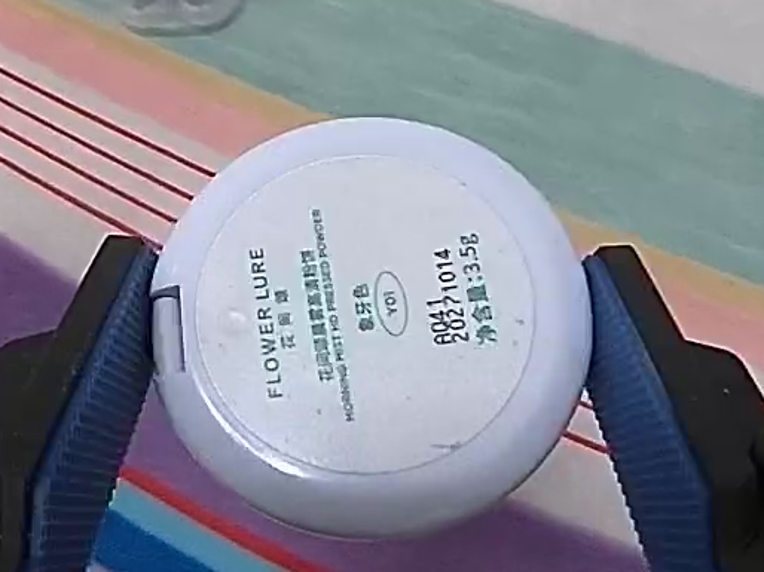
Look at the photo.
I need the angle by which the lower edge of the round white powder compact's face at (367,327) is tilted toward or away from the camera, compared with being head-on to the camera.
Toward by 17°.

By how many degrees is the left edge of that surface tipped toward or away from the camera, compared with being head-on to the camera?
0°.

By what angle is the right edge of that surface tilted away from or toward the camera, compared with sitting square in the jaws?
Toward by 1°.

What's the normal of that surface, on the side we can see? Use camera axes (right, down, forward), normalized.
[0.01, -0.33, -0.94]

